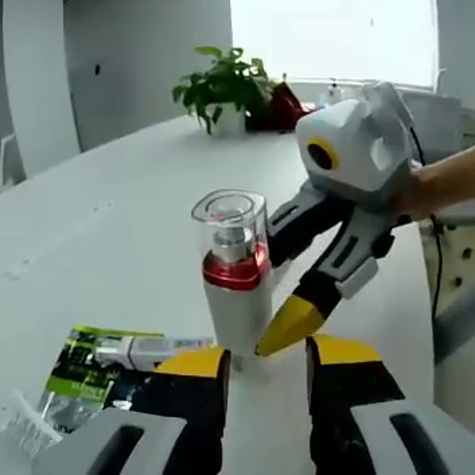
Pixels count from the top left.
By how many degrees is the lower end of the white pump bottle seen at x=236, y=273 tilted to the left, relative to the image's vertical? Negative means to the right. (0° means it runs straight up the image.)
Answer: -7
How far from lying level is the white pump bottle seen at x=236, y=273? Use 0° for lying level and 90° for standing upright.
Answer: 81 degrees
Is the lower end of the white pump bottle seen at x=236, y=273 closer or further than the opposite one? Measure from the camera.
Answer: further
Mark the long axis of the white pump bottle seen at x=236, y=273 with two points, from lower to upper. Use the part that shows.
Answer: x=247, y=355 and x=227, y=189
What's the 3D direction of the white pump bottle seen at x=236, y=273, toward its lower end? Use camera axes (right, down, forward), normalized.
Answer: [0.10, 0.90, 0.42]
